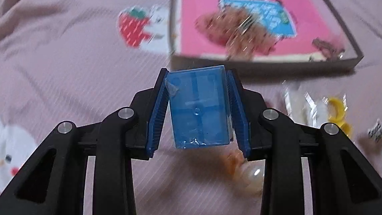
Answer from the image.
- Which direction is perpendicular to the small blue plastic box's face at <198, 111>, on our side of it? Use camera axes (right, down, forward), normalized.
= [-0.05, 0.06, -1.00]
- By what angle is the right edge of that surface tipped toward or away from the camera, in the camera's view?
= Toward by 1 deg
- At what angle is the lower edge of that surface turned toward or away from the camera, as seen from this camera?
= Away by 4 deg
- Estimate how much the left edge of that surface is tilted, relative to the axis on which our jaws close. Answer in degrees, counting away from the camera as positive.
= 2
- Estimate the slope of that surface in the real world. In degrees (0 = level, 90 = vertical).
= 26 deg
